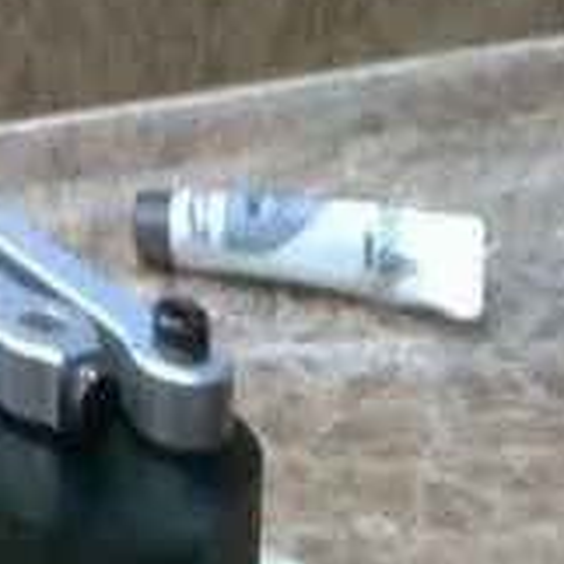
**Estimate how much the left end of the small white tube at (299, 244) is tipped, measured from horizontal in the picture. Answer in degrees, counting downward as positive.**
-9

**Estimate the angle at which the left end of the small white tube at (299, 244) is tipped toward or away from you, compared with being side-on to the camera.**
Away by 5 degrees

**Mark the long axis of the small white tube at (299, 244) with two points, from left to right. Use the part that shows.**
(135, 217) and (486, 274)

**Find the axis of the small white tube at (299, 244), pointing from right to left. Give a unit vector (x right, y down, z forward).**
x=-0.99, y=-0.08, z=0.09

